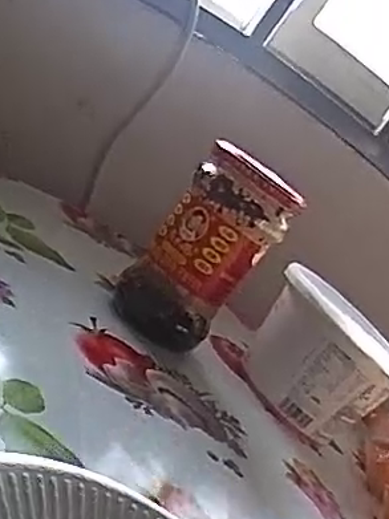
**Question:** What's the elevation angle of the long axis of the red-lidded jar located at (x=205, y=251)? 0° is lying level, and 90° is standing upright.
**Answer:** 88 degrees

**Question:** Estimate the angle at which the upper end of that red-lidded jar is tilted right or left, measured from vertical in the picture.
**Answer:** Right by 35 degrees

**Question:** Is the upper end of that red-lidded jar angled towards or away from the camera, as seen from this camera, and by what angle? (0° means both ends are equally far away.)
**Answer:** Towards by 10 degrees

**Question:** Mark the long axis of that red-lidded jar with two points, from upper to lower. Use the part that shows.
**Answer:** (x=264, y=166) and (x=145, y=337)

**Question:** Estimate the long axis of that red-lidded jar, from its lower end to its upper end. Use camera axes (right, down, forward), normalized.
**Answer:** [0.57, -0.80, -0.19]

